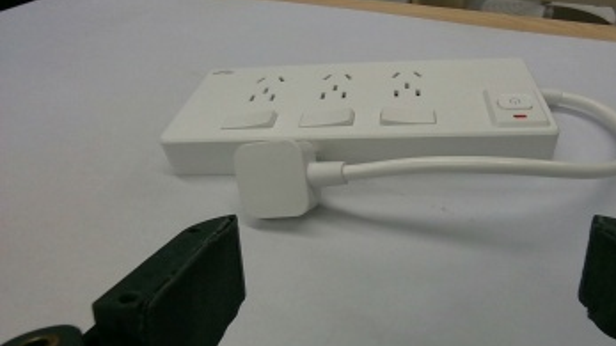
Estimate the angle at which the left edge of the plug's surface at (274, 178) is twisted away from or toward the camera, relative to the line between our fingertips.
13° away.
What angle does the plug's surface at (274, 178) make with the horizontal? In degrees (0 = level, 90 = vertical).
58°.
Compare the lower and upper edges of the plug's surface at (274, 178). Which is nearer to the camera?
Upper.
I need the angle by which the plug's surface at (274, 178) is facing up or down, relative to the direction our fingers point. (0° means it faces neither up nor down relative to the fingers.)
5° up.
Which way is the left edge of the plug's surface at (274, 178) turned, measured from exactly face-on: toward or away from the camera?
Away.
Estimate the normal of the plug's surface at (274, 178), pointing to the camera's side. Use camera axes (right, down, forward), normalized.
x=-0.38, y=0.14, z=-0.92
